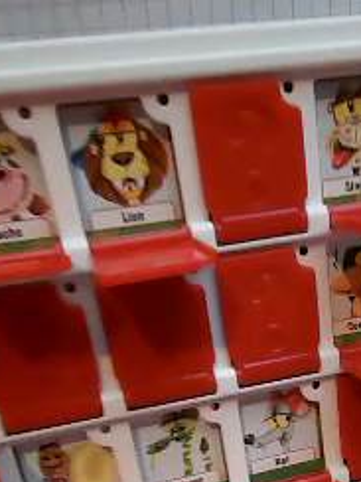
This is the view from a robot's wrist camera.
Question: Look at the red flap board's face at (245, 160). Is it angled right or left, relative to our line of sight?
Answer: Right

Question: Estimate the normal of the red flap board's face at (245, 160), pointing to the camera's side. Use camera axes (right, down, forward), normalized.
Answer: (0.18, 0.11, -0.98)

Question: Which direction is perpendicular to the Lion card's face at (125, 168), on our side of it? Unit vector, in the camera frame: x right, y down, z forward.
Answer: (0.17, 0.16, -0.97)

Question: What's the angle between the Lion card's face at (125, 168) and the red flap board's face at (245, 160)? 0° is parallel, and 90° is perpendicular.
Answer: 3°

